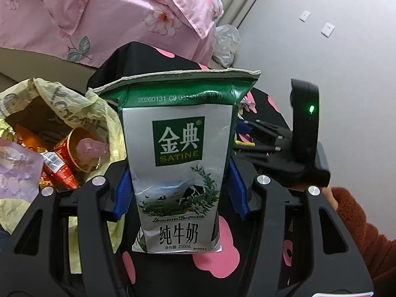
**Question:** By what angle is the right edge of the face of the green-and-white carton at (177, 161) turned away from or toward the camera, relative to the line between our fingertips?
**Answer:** 2 deg away

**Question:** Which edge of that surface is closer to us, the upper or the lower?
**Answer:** upper

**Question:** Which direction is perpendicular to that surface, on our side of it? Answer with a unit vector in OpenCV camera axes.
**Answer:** [0.15, 0.44, -0.88]

